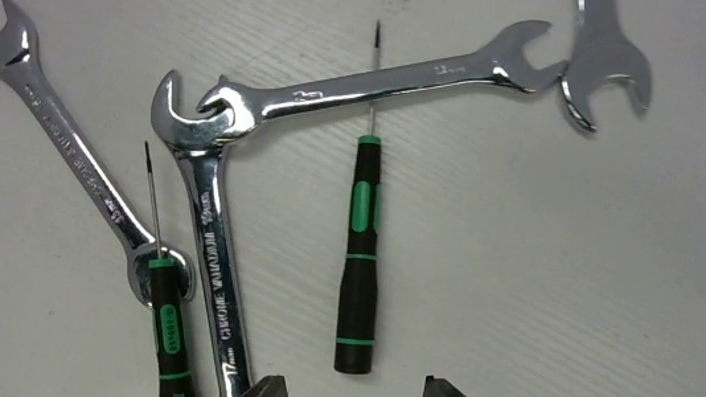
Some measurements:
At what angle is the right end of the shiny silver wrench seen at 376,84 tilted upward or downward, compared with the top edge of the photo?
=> Up by 10 deg.
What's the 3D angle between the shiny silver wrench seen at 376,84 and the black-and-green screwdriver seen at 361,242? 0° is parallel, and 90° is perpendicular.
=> 77 deg.
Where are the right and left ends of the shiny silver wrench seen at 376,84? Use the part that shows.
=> 565,50 and 199,118
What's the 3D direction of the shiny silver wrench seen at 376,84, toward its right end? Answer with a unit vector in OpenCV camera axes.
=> [0.99, -0.17, -0.02]
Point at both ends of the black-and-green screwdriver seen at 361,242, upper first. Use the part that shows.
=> 371,102 and 352,374
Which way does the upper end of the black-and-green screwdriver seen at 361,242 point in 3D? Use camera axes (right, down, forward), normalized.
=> [0.07, -0.98, 0.20]
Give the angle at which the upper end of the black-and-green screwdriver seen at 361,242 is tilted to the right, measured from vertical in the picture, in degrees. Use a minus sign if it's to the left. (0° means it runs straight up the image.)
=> 4
